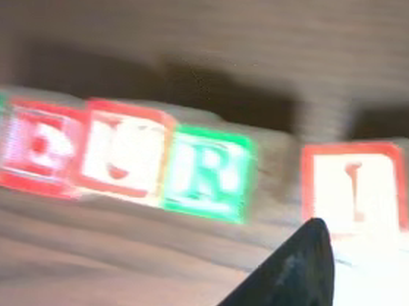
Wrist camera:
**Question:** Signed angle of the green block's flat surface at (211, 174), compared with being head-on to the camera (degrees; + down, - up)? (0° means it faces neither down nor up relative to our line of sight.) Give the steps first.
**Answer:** Normal (right, down, forward): x=-0.55, y=0.04, z=-0.83
Result: 6

